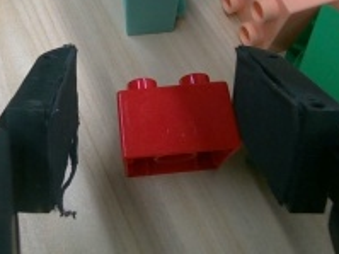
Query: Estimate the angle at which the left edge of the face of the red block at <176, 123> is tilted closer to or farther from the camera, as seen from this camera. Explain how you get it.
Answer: Normal (right, down, forward): x=0.18, y=-0.28, z=-0.94
Result: closer to the camera by 12°
